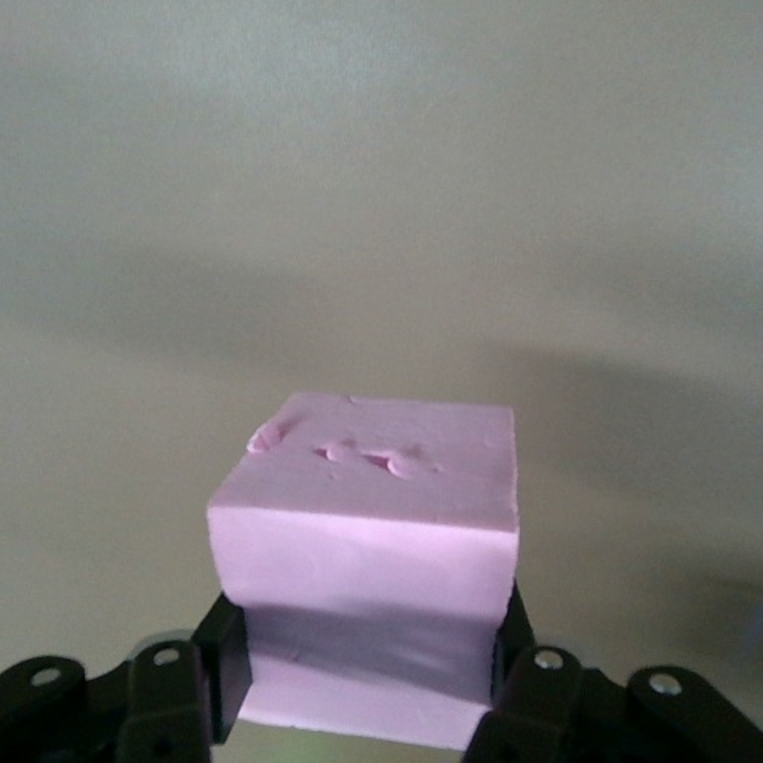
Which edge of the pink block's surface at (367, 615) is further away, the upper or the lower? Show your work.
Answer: Normal (right, down, forward): [-0.18, 0.38, -0.91]
Result: The lower edge
